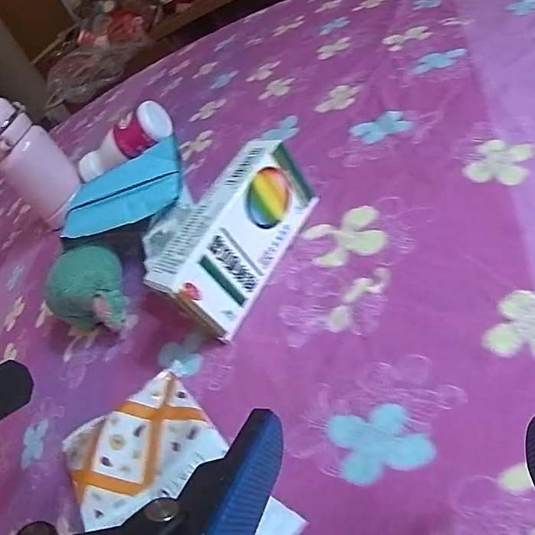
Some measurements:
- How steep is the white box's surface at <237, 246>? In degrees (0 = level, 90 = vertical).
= 89°.
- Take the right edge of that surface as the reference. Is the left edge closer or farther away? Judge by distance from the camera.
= Closer.
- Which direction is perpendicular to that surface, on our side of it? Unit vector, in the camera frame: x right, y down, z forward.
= [0.69, 0.14, -0.71]
